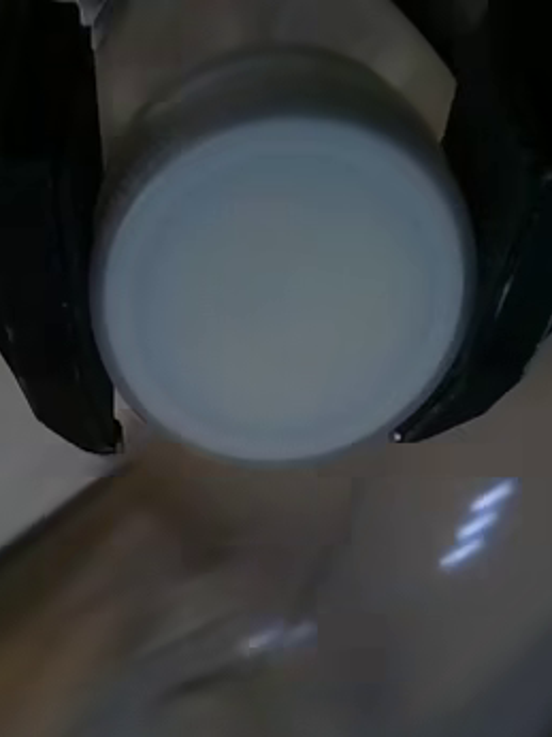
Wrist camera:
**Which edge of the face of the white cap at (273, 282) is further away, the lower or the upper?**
Lower

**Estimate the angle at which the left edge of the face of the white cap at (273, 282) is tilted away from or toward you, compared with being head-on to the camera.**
5 deg toward

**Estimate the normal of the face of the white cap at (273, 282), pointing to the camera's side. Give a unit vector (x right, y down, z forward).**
(0.08, 0.48, -0.88)

